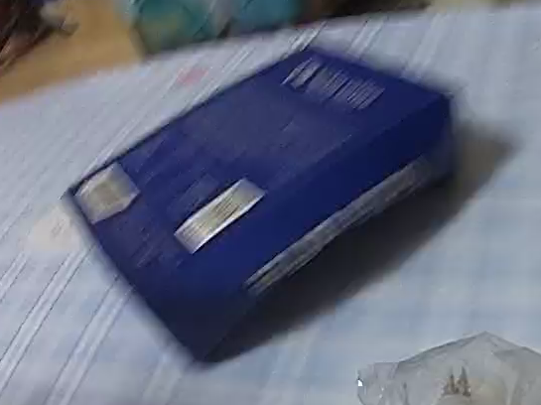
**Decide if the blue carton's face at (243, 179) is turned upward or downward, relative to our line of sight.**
up

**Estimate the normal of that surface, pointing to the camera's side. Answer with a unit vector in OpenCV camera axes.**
x=-0.35, y=-0.74, z=-0.57

